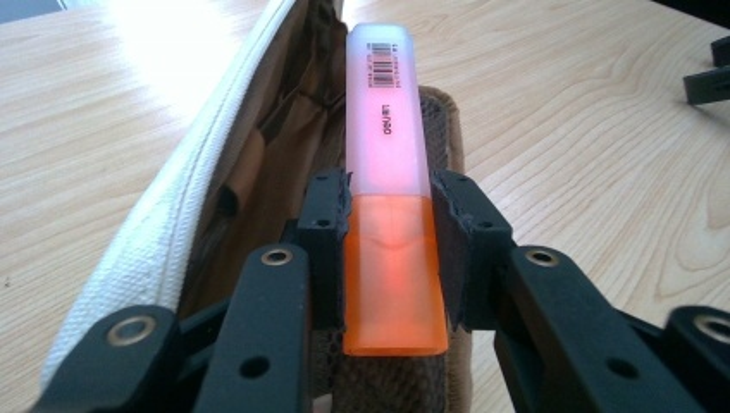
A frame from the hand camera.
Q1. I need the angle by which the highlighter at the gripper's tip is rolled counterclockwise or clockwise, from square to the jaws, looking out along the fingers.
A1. 2° counterclockwise

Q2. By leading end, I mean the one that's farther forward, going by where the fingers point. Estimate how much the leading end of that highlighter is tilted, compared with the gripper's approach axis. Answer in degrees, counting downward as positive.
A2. -46

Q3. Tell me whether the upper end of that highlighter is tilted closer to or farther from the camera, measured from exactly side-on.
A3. Farther from the camera

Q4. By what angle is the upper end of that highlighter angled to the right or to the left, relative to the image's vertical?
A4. 3° to the left

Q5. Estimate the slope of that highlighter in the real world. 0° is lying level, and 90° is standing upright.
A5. 12°

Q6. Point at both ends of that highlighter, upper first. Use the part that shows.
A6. (379,23) and (397,356)

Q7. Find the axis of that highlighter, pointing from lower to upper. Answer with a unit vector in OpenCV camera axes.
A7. [-0.02, -0.90, 0.44]

